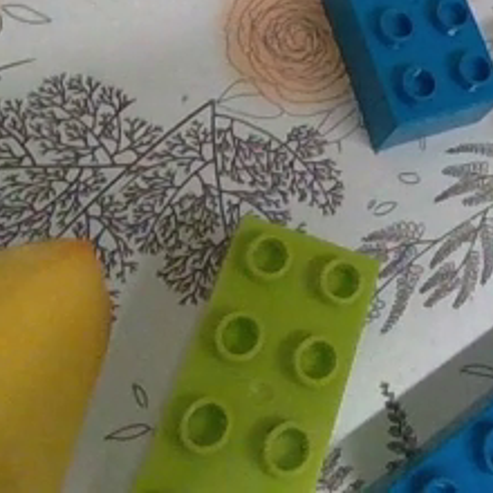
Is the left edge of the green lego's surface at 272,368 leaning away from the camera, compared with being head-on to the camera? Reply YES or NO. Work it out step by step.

Normal (right, down, forward): x=0.15, y=-0.23, z=-0.96
Result: NO

